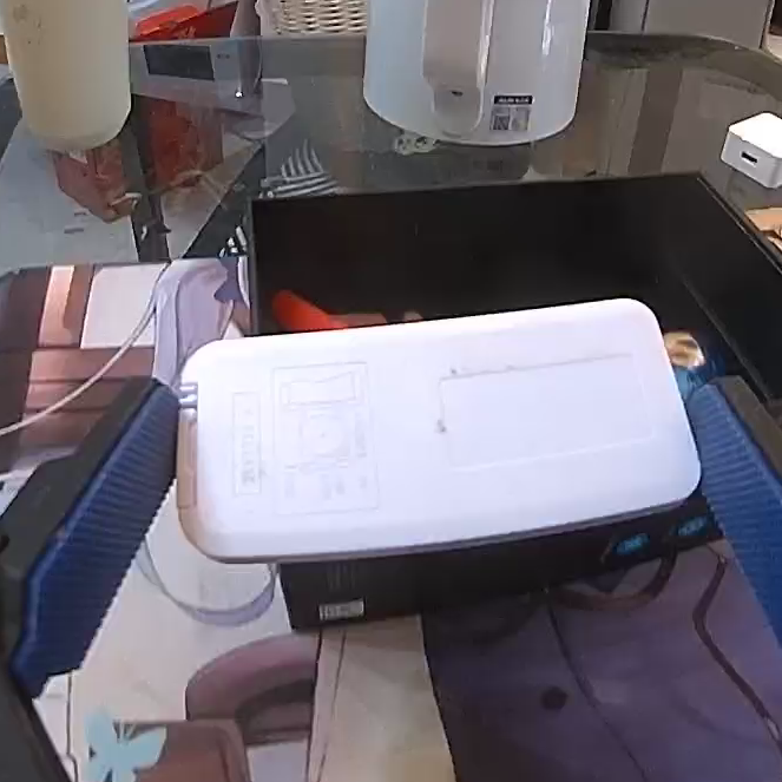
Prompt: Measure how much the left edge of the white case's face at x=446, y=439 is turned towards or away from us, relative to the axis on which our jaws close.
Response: 0°

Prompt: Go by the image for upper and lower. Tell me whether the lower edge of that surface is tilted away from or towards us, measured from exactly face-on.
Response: towards

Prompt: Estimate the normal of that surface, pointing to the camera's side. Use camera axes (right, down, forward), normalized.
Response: (-0.04, -0.37, -0.93)

